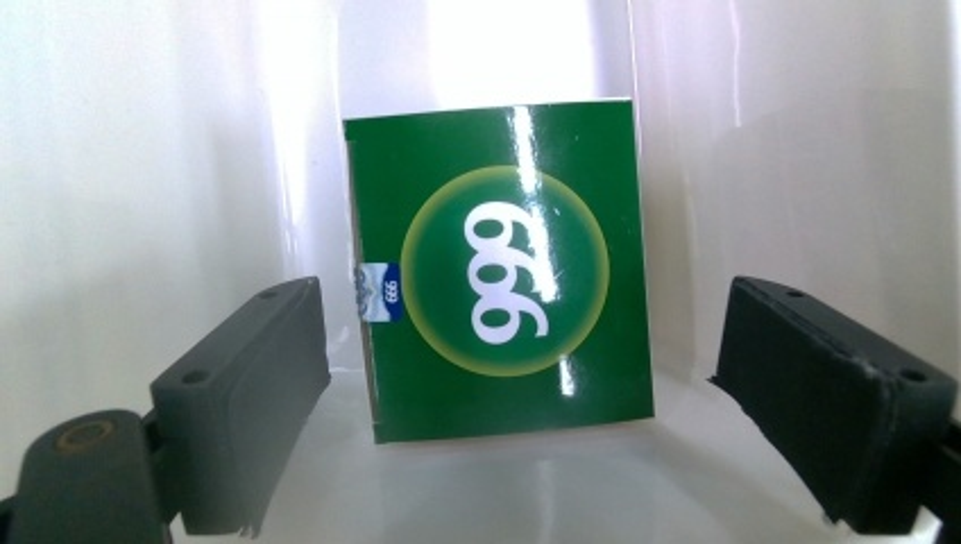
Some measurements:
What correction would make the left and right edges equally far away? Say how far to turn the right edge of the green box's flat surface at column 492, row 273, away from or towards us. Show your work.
Normal (right, down, forward): [0.03, 0.05, -1.00]
Result: Turn it 3 degrees towards us
